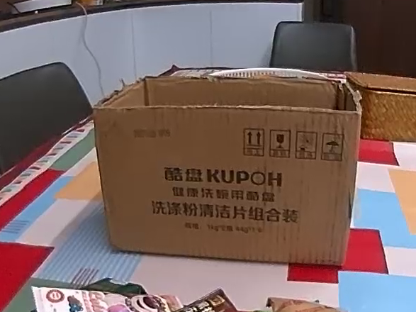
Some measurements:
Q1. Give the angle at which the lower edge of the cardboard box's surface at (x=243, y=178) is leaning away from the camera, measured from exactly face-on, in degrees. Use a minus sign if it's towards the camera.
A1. 25

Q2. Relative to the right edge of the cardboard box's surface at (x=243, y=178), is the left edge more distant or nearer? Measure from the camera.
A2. More distant

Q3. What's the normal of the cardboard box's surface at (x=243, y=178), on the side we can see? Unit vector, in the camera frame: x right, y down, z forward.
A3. x=-0.21, y=0.37, z=-0.91

